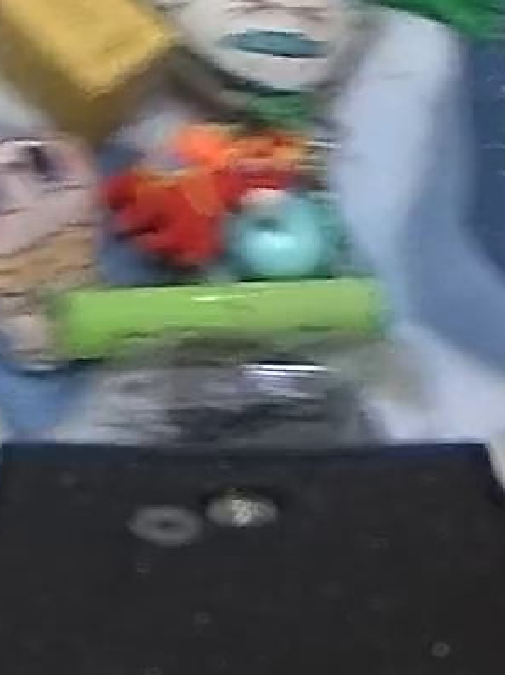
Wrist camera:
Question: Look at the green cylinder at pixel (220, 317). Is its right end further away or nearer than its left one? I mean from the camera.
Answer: Further away

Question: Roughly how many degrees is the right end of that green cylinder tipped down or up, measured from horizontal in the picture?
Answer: Up by 3°

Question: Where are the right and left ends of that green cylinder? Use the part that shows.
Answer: (387, 304) and (52, 324)

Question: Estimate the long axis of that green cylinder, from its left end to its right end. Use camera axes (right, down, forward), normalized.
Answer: (0.94, -0.07, 0.34)

